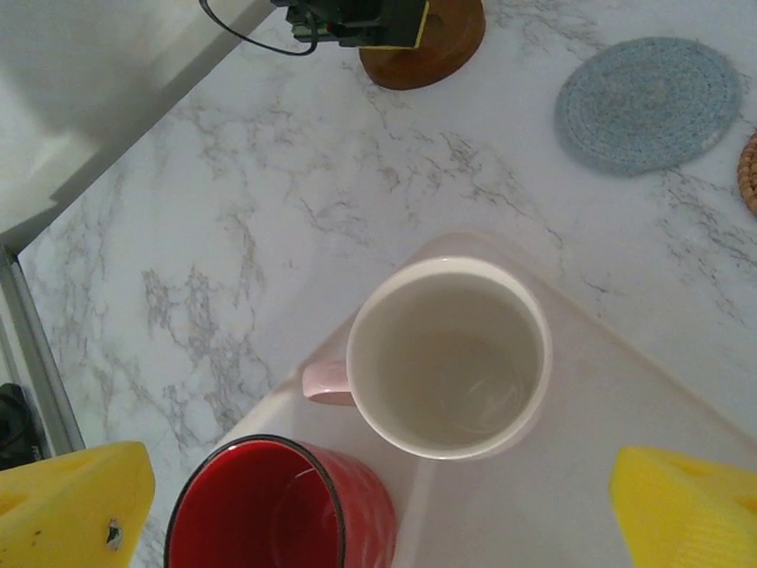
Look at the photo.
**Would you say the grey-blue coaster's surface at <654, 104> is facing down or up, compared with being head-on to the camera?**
Up.

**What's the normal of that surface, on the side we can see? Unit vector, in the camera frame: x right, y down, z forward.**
(-0.35, -0.38, -0.86)

